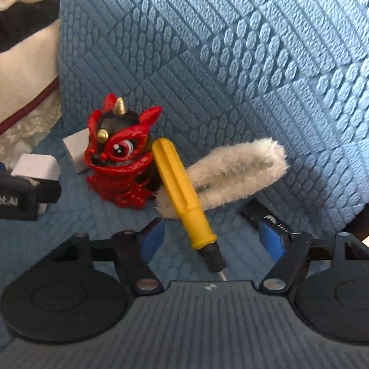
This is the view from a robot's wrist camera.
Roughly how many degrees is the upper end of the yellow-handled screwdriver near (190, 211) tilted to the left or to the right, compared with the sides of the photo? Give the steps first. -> Ends: upper (158, 138); lower (223, 281)
Result: 24° to the left
